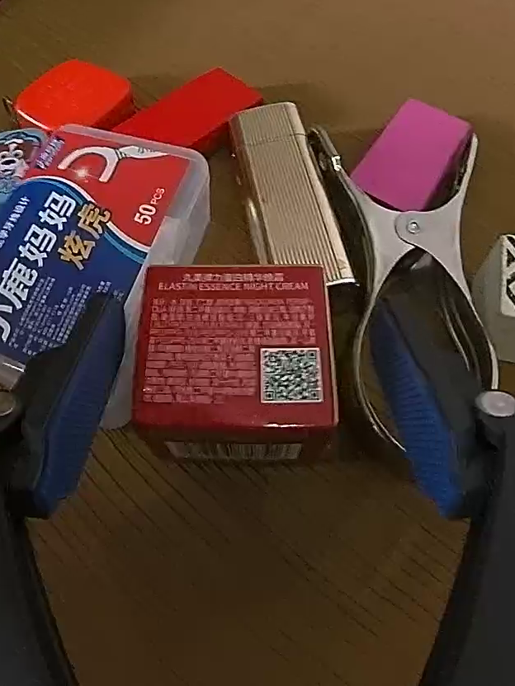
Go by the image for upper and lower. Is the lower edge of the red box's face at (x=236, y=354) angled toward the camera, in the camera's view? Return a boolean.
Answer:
True
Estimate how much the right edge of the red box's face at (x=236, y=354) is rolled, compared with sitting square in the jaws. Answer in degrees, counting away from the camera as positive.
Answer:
-2
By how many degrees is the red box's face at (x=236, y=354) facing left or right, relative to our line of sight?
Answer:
4° left.
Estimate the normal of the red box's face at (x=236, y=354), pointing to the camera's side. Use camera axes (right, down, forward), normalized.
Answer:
[-0.02, -0.33, -0.95]
